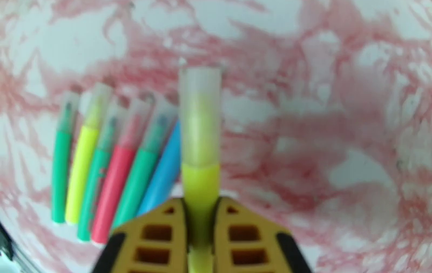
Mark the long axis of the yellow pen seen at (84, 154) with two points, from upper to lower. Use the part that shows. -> (105, 84) and (70, 224)
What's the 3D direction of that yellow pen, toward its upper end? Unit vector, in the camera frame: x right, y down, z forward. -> x=0.32, y=-0.95, z=-0.02
